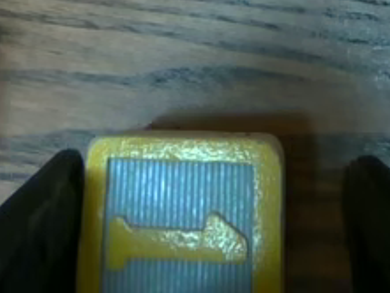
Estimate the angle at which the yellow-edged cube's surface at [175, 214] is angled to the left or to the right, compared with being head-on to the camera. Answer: left by 11°
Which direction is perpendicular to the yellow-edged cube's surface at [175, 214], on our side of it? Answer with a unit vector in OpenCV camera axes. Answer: (-0.17, 0.02, -0.99)
